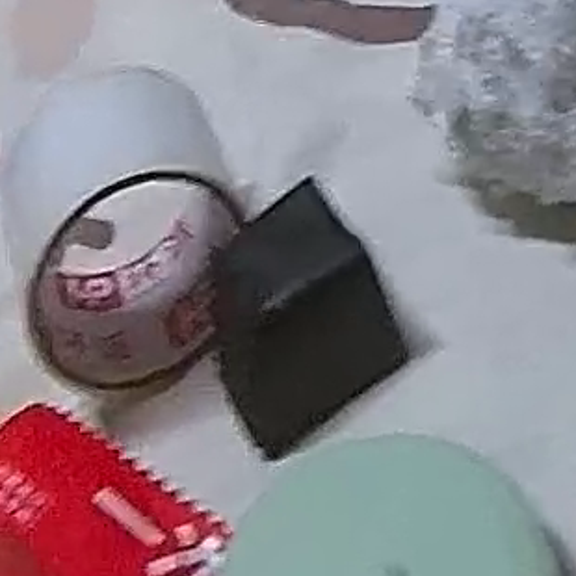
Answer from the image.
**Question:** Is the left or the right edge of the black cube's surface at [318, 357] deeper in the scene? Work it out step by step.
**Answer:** Normal (right, down, forward): x=0.38, y=0.29, z=-0.88
Result: right

